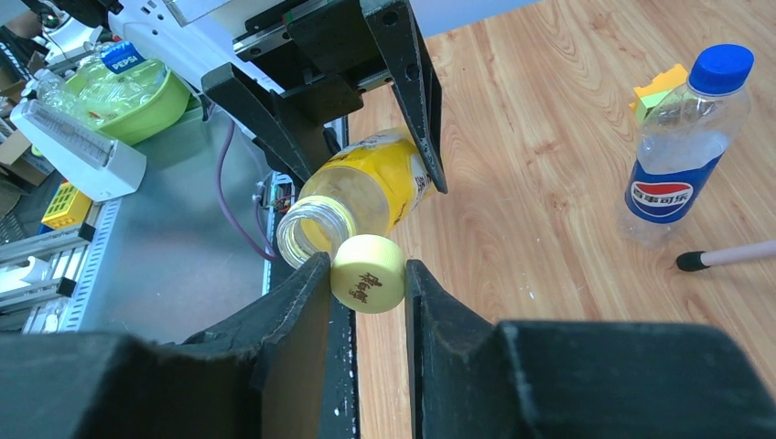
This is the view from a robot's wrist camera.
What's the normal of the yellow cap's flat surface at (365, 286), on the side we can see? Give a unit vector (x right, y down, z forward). [-0.15, 0.51, -0.85]
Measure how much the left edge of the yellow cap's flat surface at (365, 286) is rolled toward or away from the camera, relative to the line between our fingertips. 9° away from the camera
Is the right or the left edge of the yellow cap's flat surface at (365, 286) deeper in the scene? the left edge
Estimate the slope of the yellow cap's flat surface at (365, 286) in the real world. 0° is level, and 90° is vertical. 61°
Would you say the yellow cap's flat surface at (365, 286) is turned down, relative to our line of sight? yes
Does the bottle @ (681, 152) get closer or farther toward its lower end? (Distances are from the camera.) farther
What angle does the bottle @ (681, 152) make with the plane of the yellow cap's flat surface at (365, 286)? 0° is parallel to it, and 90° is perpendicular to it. 21°
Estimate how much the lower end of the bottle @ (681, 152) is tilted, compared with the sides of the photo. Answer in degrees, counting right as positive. -26
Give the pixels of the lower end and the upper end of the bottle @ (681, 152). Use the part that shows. (637, 242) and (735, 45)
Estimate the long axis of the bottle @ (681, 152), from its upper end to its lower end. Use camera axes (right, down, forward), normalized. [0.20, 0.61, 0.76]
